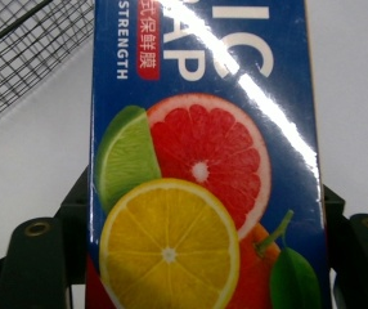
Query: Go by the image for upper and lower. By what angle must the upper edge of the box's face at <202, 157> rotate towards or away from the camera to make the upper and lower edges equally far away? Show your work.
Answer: Normal (right, down, forward): x=0.05, y=-0.15, z=-0.99
Result: turn it towards the camera by 8 degrees
